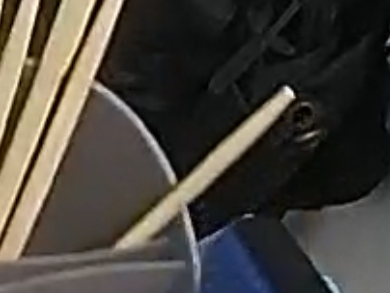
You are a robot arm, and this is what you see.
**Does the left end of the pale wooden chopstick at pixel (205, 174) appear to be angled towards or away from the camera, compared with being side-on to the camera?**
away

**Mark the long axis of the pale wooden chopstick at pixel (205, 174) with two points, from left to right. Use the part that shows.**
(117, 254) and (292, 91)

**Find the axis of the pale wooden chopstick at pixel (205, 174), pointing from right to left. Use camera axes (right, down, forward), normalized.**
x=-0.66, y=0.63, z=0.40

